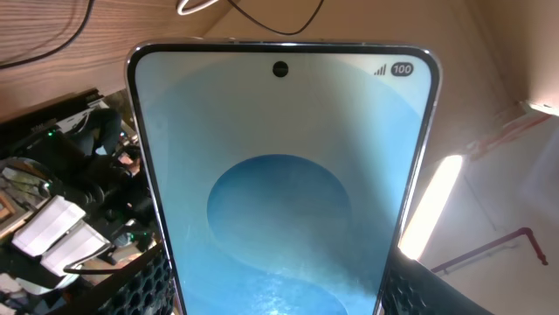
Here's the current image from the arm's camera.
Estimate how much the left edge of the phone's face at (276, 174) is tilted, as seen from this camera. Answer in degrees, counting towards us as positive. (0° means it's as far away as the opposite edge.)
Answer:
-2
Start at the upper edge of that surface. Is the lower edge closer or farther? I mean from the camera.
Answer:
farther
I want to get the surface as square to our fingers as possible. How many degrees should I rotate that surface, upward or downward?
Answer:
turn it 1° down
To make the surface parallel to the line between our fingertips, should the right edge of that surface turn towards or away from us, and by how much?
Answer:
turn it 1° away from us
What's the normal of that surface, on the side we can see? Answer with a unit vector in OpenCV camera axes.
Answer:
(-0.03, 0.42, -0.91)
